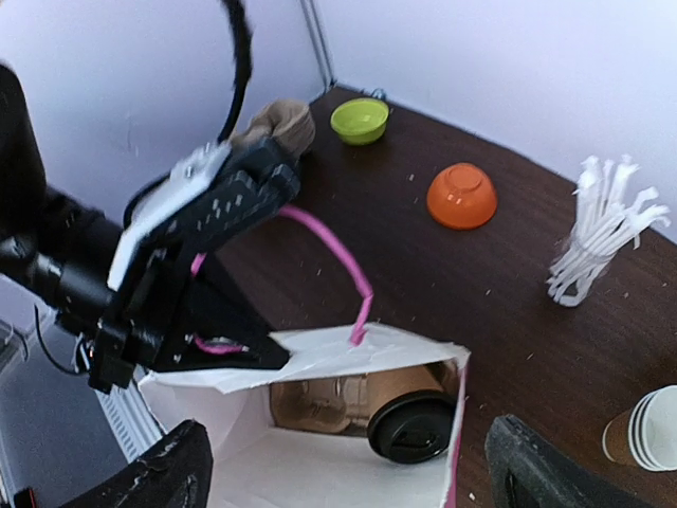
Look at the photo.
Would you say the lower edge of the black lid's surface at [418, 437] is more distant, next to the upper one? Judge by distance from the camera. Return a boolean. true
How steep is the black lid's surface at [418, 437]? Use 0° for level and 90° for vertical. 47°
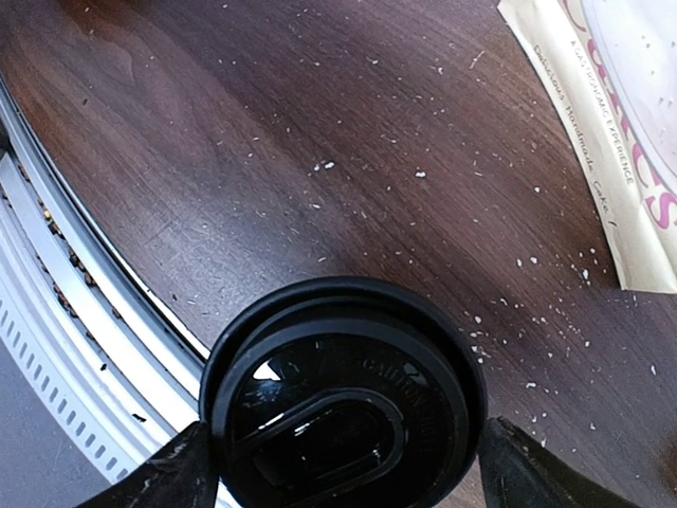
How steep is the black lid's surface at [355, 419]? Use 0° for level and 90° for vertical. 2°
